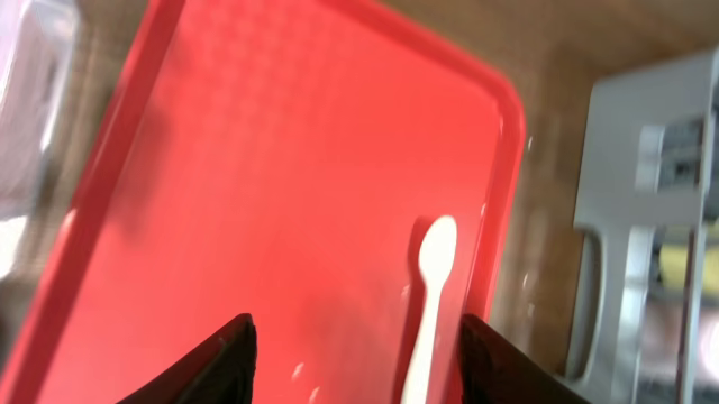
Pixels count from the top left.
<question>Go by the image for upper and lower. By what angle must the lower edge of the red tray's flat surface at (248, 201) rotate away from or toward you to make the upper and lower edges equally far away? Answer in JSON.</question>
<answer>{"turn": "away", "degrees": 3}</answer>
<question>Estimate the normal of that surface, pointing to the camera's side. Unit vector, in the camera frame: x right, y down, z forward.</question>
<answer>x=0.38, y=-0.05, z=-0.92</answer>
